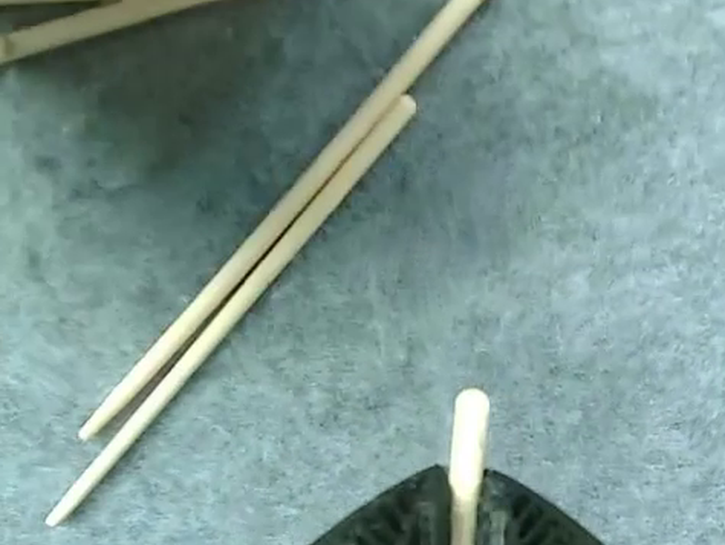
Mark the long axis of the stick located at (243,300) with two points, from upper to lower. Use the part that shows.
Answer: (412,100) and (51,526)
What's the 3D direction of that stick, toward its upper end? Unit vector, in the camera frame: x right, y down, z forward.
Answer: (0.62, -0.68, -0.38)
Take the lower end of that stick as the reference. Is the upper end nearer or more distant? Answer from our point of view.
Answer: nearer
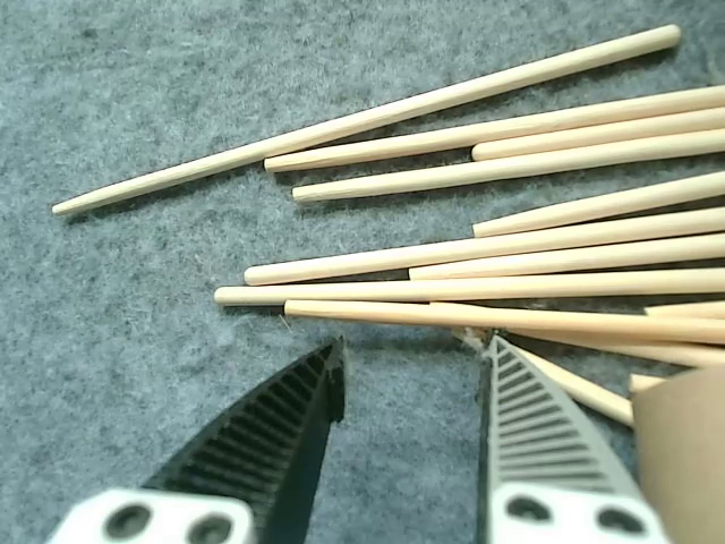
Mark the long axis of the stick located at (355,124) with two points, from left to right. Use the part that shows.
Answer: (51,209) and (680,32)
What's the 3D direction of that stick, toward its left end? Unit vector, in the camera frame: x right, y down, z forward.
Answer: (-0.96, 0.21, 0.20)
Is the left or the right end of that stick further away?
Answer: left
